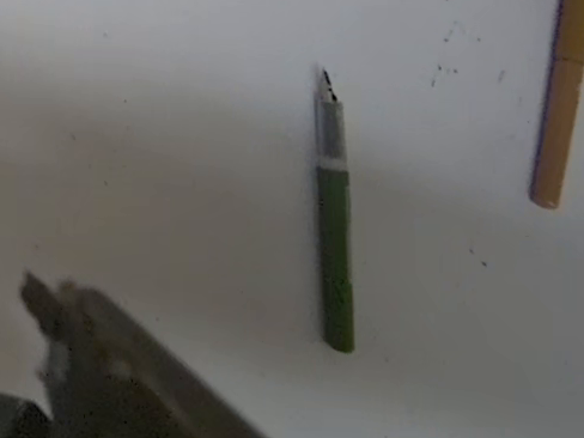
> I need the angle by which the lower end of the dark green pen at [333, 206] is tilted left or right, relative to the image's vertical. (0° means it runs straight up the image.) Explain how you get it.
Ends: lower [339, 351]; upper [327, 71]
Result: 2 deg right.
